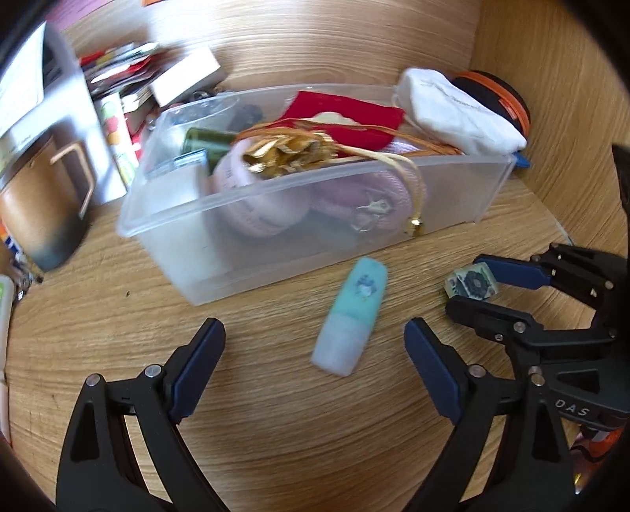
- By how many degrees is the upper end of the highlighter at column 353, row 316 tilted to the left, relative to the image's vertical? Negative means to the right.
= -23
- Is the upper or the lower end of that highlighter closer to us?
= The lower end
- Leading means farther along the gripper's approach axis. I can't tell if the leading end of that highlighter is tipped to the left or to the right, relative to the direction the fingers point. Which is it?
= To the right
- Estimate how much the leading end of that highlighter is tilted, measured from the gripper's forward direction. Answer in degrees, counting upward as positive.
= 34
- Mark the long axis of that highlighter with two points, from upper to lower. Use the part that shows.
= column 375, row 259 and column 328, row 372
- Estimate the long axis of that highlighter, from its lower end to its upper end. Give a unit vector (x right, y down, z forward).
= (0.42, -0.69, 0.59)
